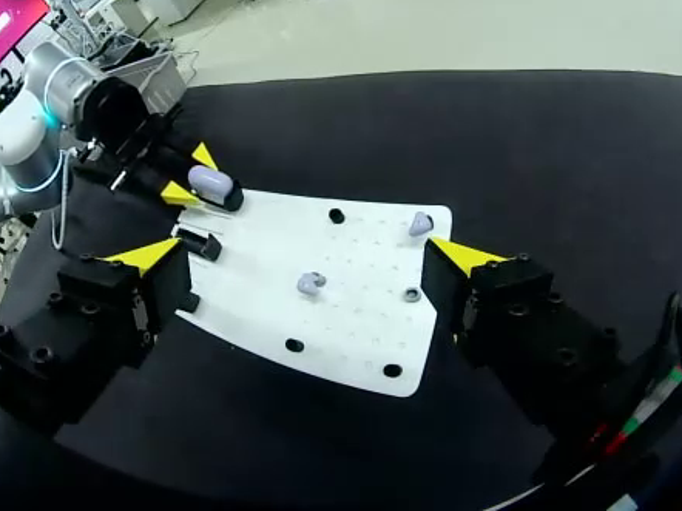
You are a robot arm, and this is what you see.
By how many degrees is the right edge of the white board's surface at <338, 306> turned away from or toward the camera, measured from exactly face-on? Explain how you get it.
Normal (right, down, forward): (-0.30, -0.33, -0.89)
Result: 18 degrees toward.
